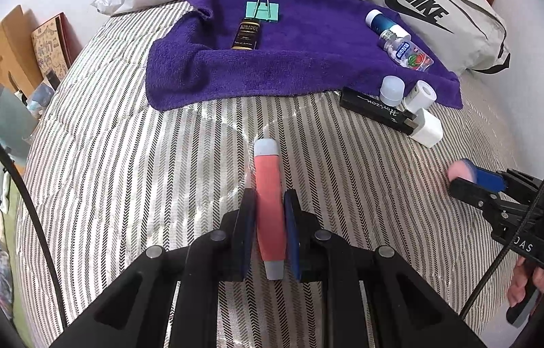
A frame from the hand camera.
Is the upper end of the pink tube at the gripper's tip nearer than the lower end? no
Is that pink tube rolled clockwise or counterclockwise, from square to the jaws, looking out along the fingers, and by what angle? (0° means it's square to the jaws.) 5° counterclockwise
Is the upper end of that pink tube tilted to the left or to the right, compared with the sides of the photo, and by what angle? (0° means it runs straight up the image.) 4° to the left
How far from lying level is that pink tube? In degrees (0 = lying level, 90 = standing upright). 4°
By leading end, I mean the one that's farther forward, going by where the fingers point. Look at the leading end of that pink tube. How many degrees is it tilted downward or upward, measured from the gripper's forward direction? 48° upward
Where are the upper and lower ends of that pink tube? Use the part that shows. <265, 138> and <275, 279>
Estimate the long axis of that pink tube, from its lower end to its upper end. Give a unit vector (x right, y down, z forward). [-0.07, -0.95, 0.31]
